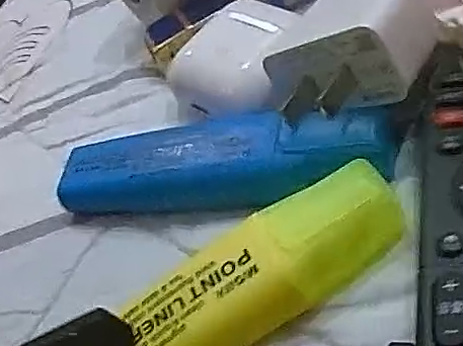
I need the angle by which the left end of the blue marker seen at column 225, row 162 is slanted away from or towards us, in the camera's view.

28 degrees away

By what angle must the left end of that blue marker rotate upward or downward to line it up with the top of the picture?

Turn it 9 degrees up

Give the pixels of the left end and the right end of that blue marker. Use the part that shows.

column 57, row 193 and column 397, row 136

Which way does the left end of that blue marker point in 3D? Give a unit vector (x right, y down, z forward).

(-0.90, 0.13, 0.42)

